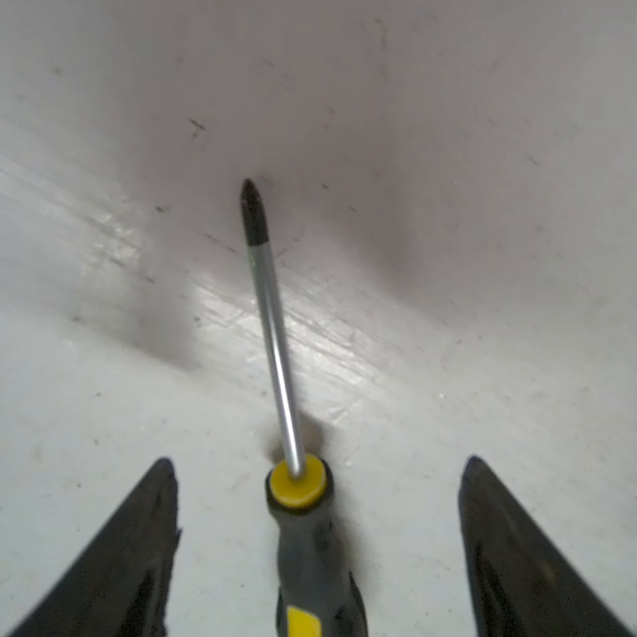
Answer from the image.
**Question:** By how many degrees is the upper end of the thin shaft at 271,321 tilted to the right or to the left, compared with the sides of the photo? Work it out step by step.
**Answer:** Ends: upper 247,179; lower 299,478
Result: 10 deg left

